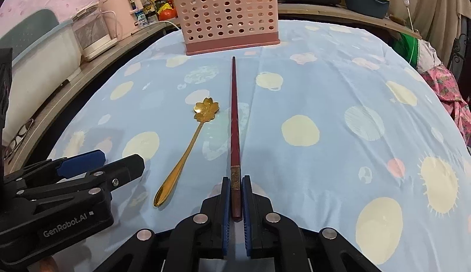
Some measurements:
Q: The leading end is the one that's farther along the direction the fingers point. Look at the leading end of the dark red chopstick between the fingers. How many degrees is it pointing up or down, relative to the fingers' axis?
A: up by 32 degrees
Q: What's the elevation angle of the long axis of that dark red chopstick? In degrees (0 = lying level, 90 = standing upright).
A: 1 degree
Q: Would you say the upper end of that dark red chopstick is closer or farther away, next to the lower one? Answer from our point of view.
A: farther away
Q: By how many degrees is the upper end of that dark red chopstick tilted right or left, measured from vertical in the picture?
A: left by 1 degree
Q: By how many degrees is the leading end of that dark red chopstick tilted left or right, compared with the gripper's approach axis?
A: left by 1 degree
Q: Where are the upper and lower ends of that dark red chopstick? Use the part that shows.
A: (233,56) and (236,221)
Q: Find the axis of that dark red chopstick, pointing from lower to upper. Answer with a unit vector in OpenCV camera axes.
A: [-0.02, -0.72, 0.69]
